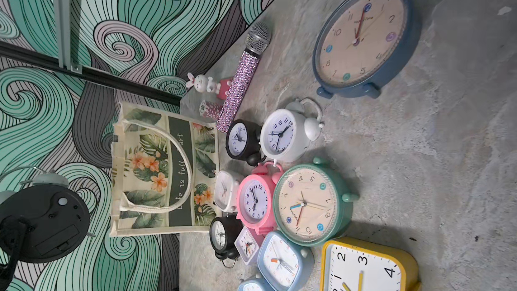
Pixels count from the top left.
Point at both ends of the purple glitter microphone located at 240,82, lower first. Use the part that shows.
221,131 and 264,24
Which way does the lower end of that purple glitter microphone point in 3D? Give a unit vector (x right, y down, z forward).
x=-0.46, y=0.82, z=0.35
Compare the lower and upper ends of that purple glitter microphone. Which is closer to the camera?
Upper
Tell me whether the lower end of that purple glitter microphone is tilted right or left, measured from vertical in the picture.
Left
